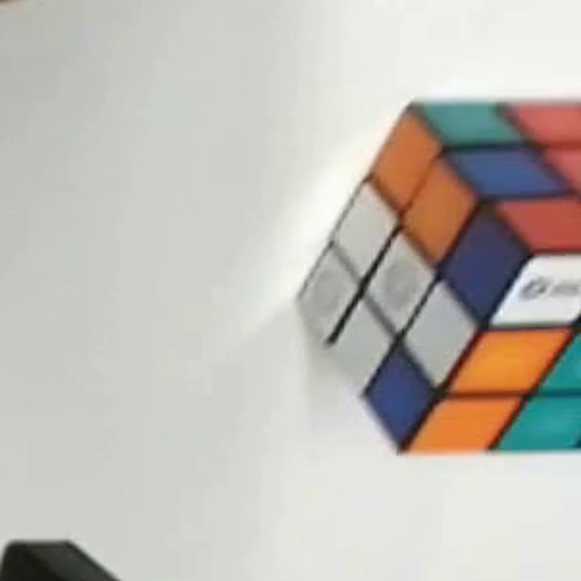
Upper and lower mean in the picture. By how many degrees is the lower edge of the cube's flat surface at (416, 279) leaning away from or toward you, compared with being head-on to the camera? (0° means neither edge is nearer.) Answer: 3° toward
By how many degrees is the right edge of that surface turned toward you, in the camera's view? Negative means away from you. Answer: 57
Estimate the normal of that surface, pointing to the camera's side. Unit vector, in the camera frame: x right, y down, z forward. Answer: [-0.87, -0.02, -0.49]
